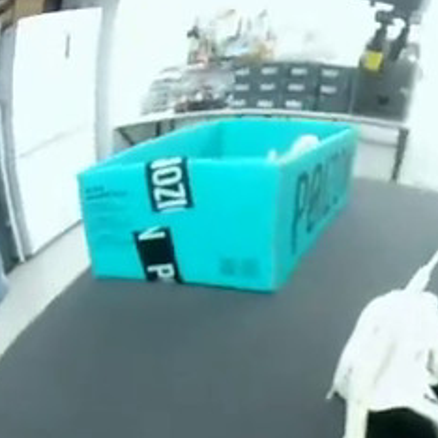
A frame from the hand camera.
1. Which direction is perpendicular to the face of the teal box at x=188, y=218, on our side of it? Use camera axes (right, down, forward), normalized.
[-0.43, 0.35, -0.83]
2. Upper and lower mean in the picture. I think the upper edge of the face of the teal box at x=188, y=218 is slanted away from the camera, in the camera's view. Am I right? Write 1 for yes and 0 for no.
0
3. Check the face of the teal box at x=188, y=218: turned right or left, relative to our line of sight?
left
